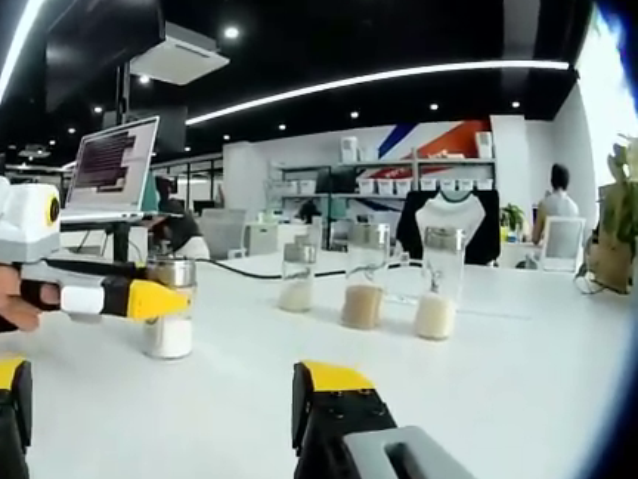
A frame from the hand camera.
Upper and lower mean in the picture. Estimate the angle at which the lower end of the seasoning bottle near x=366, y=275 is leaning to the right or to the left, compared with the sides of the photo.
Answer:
7 deg left
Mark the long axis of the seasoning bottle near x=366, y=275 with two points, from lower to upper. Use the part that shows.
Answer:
x=358, y=328 and x=370, y=223
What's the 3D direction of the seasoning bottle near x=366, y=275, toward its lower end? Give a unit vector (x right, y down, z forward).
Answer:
[-0.07, 1.00, 0.02]
